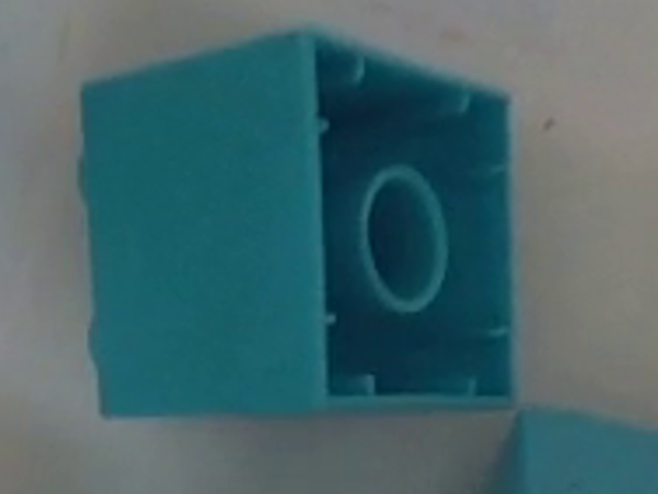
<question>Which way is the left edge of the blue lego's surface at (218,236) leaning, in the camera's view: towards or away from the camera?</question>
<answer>away from the camera</answer>
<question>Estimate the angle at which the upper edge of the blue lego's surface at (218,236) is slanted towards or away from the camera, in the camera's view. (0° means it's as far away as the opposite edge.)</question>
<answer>away from the camera by 4°</answer>
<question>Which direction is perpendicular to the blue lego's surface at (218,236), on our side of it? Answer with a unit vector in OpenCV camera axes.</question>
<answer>x=-0.63, y=-0.06, z=-0.78</answer>
